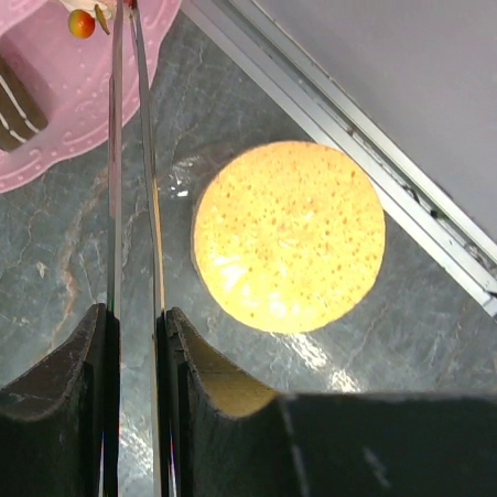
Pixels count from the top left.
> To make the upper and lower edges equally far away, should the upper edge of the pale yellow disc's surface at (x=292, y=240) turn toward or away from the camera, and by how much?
Turn it 2 deg away from the camera
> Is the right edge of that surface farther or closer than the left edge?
Farther
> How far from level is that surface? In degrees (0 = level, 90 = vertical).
1 deg
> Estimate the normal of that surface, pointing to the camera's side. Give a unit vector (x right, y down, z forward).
x=0.14, y=0.06, z=-0.99
